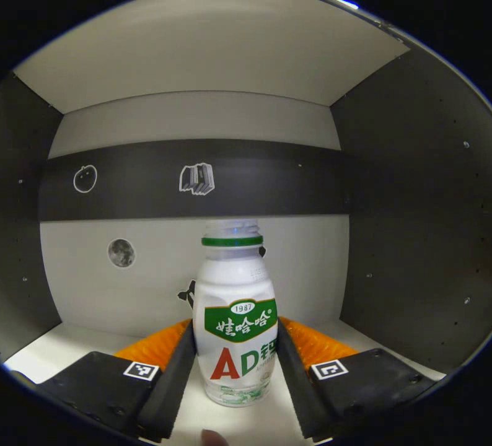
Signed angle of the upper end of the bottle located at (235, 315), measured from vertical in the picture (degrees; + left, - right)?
5
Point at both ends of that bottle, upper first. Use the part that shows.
(228, 220) and (243, 406)
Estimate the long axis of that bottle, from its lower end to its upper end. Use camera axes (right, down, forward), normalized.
[-0.07, -0.99, 0.10]
